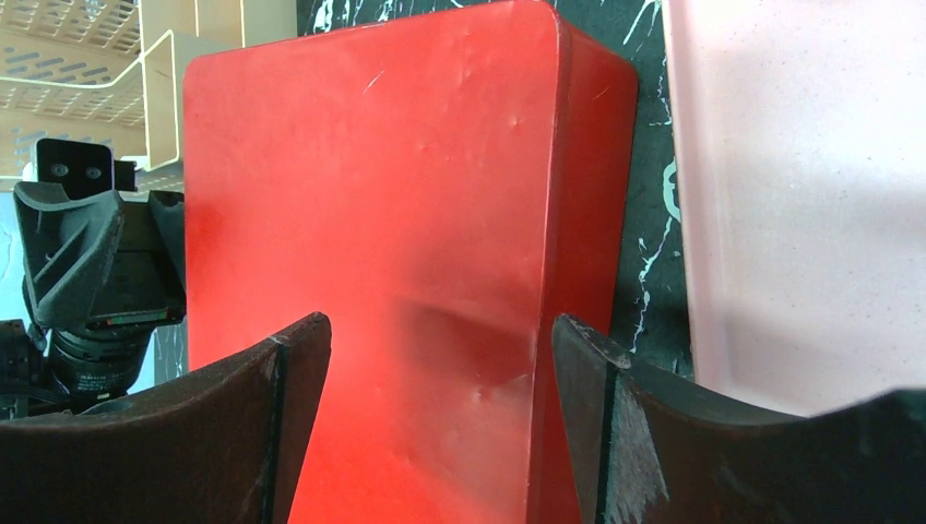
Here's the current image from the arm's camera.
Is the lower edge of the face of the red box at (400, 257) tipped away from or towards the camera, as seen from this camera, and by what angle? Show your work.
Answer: Normal (right, down, forward): [-0.54, 0.11, -0.84]
Result: Away from the camera by 8°.
